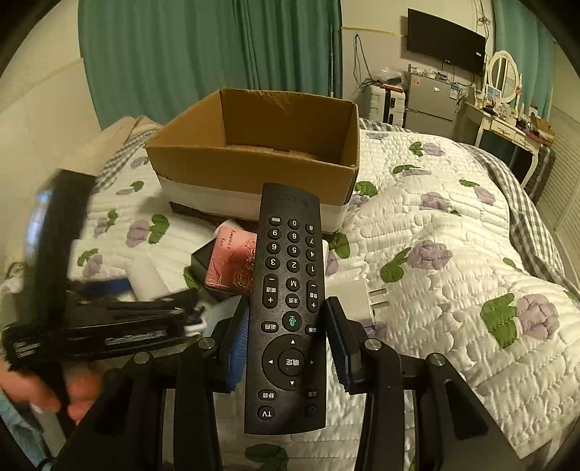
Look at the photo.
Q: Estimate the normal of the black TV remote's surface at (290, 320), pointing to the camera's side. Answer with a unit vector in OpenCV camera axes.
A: x=0.31, y=-0.49, z=-0.82
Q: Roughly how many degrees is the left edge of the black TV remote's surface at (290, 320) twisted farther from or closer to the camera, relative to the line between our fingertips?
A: Closer by 18 degrees.
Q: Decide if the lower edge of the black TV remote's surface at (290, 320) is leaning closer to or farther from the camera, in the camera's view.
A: Closer.
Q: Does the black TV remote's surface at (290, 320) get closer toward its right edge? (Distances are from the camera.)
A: No.
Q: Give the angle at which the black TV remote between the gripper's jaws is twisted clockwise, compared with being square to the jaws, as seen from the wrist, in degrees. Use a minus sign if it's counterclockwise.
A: 2
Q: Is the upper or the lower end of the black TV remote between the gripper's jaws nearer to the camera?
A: Lower.
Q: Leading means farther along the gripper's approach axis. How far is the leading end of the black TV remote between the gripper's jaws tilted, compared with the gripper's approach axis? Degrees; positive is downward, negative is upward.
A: -46
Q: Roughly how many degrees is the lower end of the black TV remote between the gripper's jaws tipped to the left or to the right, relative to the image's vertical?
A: Left by 1 degree.
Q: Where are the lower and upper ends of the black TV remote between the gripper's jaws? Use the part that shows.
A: (286, 435) and (291, 183)
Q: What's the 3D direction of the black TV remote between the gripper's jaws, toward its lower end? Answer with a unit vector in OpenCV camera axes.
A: x=-0.02, y=0.86, z=-0.51
